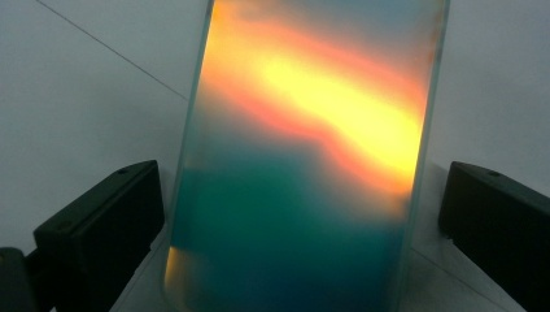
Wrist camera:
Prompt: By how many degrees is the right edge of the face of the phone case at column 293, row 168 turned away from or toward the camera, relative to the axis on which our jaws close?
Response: Toward by 3°.

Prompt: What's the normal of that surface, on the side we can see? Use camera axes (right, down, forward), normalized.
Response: [-0.04, -0.03, -1.00]

